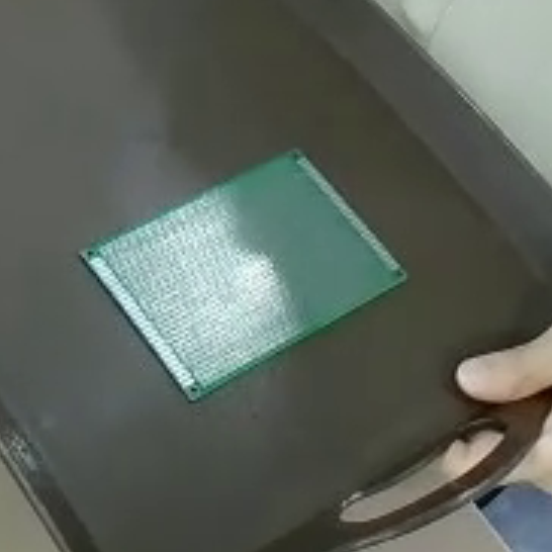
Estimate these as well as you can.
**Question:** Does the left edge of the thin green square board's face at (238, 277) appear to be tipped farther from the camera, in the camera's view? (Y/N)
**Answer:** N

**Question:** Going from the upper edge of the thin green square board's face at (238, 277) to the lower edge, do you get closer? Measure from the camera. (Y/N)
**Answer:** Y

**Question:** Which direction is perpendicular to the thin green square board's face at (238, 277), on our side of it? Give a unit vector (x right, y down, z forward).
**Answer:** [0.23, -0.55, -0.80]

